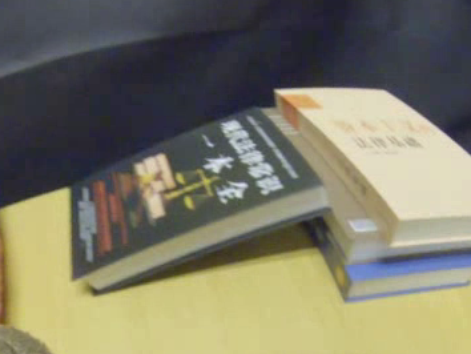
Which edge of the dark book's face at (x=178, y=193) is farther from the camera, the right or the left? left
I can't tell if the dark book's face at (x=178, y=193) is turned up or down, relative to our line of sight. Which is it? up
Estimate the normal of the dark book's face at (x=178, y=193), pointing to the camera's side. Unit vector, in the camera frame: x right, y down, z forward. [-0.32, -0.68, -0.66]
